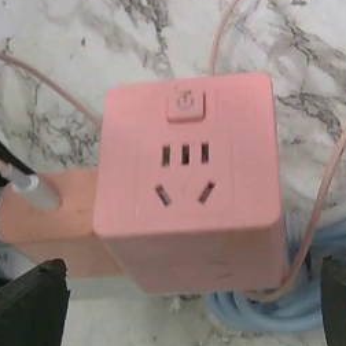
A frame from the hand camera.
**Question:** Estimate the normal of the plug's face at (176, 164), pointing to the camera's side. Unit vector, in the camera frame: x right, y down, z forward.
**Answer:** (-0.23, -0.48, -0.85)

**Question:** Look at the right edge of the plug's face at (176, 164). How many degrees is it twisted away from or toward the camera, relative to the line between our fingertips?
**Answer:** toward by 8°

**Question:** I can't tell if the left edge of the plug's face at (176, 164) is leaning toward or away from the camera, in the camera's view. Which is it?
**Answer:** away

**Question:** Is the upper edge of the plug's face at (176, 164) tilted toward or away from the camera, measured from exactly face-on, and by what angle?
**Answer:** away by 31°

